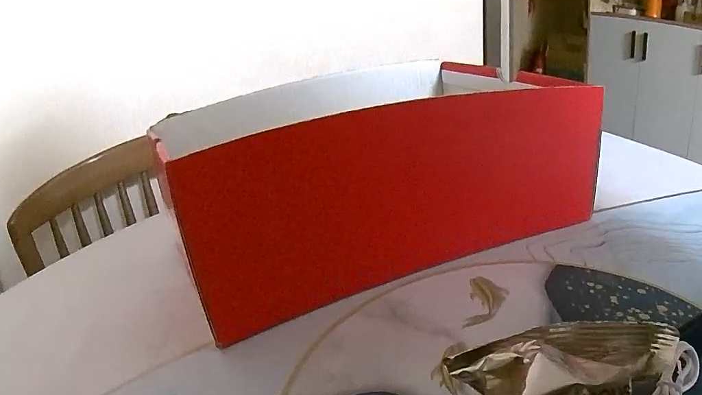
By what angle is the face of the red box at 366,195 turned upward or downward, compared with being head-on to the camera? 19° down
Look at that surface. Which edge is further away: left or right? right
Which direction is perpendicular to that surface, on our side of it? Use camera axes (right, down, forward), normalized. x=0.40, y=0.30, z=-0.87
